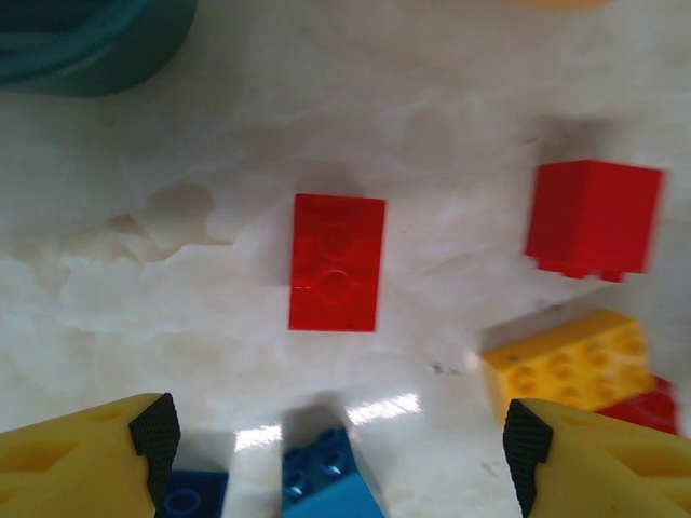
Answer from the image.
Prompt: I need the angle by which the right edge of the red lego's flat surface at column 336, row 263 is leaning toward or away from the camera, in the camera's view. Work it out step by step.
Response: Normal (right, down, forward): [0.13, 0.14, -0.98]
Result: away from the camera by 6°

